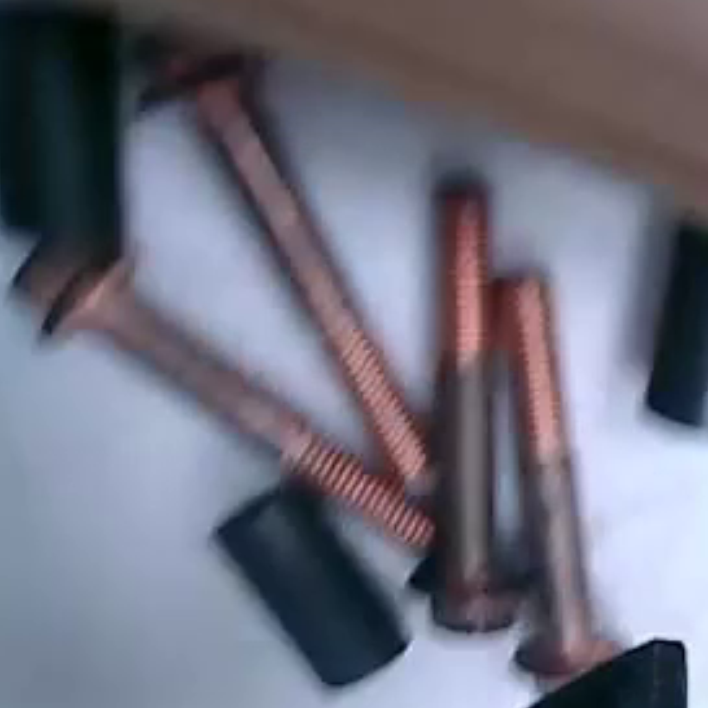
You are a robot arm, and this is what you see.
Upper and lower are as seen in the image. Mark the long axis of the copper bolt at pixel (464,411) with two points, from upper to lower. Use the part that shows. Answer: (466,183) and (462,632)
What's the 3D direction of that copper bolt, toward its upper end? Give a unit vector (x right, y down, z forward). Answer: x=0.00, y=-0.99, z=-0.17
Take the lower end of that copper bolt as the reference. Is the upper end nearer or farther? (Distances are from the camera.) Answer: nearer
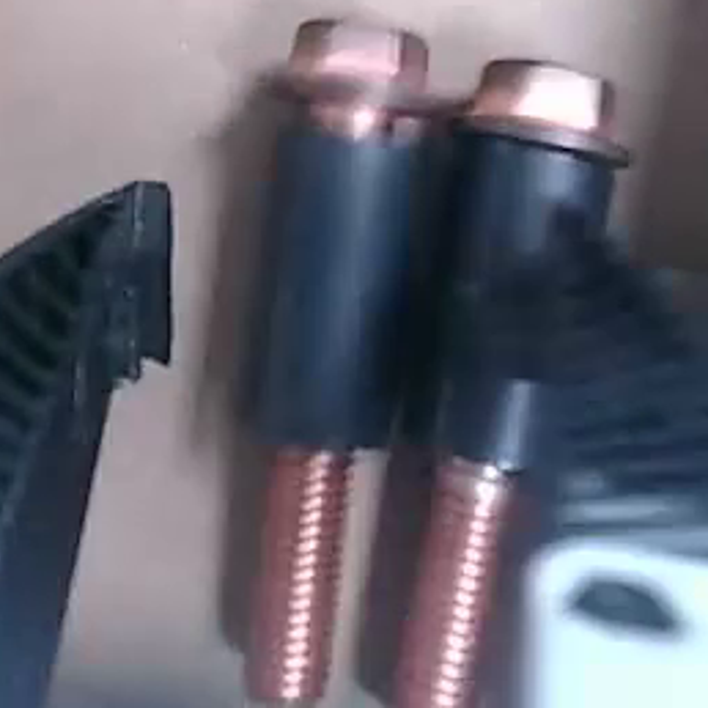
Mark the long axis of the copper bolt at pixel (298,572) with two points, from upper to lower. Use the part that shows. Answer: (314,447) and (281,707)
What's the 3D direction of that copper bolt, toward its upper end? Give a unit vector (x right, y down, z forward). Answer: x=0.14, y=-0.97, z=-0.17
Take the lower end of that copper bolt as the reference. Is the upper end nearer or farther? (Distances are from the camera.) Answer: nearer
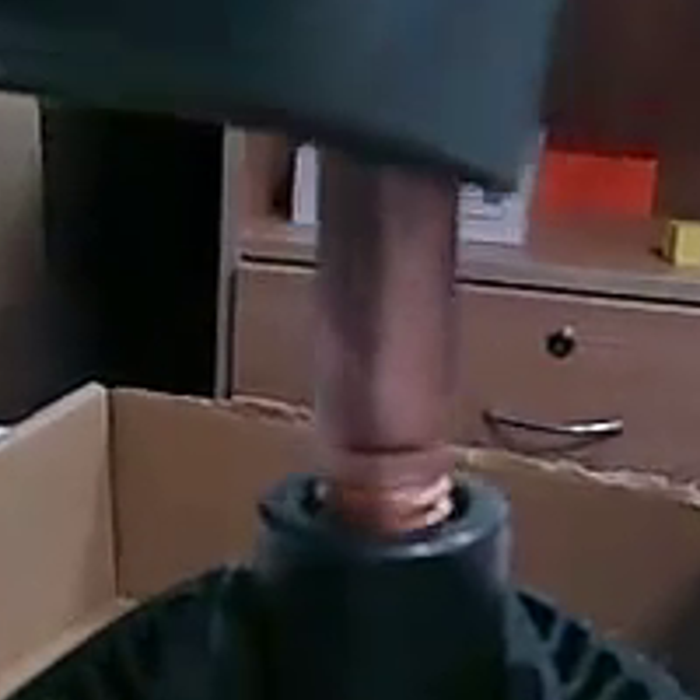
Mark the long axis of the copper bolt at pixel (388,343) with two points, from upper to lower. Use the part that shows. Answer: (394,152) and (382,533)
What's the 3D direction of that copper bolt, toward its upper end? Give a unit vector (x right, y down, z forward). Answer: x=0.03, y=-0.99, z=-0.10
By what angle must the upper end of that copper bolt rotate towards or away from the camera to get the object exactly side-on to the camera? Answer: turn it away from the camera by 6°
